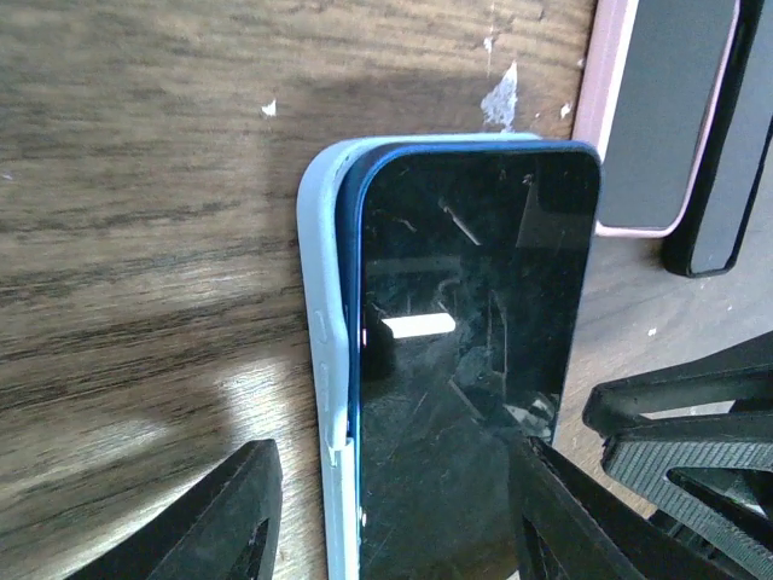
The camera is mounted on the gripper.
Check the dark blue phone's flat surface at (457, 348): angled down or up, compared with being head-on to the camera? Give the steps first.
Normal (right, down, forward): [0.53, 0.31, -0.79]
Result: Down
